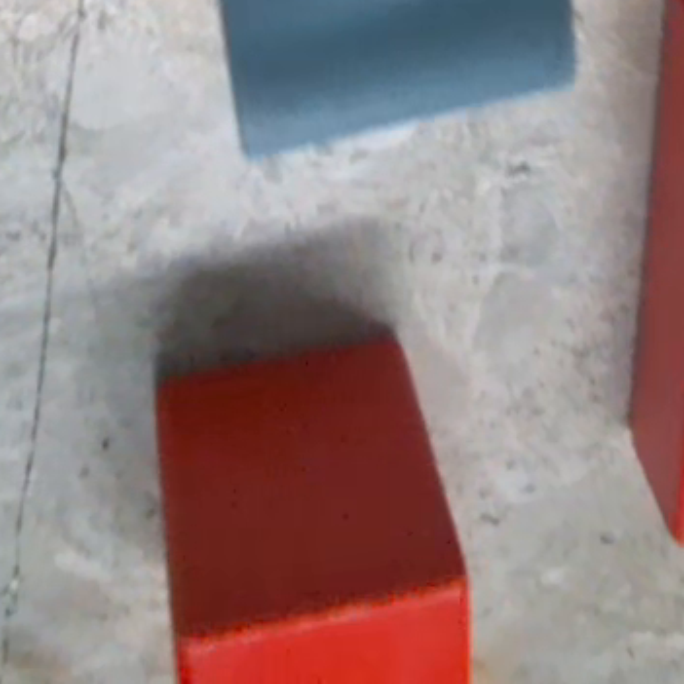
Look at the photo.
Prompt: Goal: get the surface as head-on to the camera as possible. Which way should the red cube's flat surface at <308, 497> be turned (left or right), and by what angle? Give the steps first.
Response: Normal (right, down, forward): (-0.03, -0.69, -0.72)
Result: Turn it right by 3 degrees

